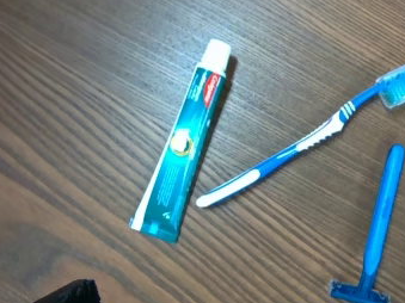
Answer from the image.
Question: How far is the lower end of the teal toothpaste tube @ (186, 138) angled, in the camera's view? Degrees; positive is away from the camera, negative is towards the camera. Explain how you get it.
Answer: Ends: lower (153, 236); upper (220, 41)
Axis, upper to lower (right, down, forward): (-0.32, 0.94, 0.10)
Result: 5

